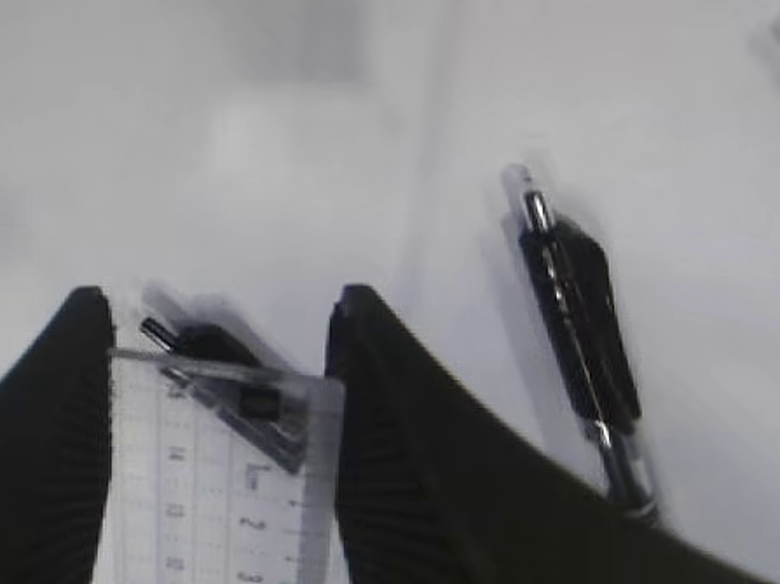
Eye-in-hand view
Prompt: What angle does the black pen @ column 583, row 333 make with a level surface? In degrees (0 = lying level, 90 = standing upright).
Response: 2°

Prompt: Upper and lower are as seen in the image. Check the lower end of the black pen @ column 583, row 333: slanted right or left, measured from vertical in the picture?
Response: right

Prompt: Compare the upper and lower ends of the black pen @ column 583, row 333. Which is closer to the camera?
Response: upper

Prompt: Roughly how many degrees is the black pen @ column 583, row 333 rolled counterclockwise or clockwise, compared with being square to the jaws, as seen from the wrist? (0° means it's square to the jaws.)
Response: counterclockwise by 22°

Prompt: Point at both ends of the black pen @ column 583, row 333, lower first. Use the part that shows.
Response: column 645, row 523 and column 528, row 166

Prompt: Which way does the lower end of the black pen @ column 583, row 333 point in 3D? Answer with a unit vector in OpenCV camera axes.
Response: x=0.30, y=0.86, z=0.42

